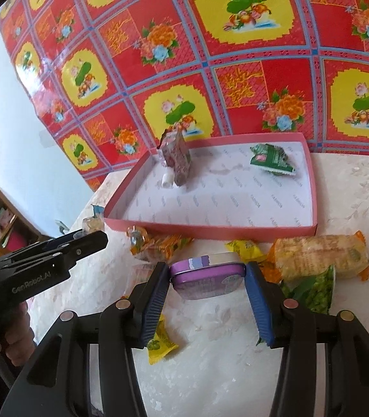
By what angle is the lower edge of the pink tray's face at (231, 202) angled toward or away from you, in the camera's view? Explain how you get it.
Normal (right, down, forward): x=-0.38, y=-0.64, z=-0.67
Result: 43 deg toward me
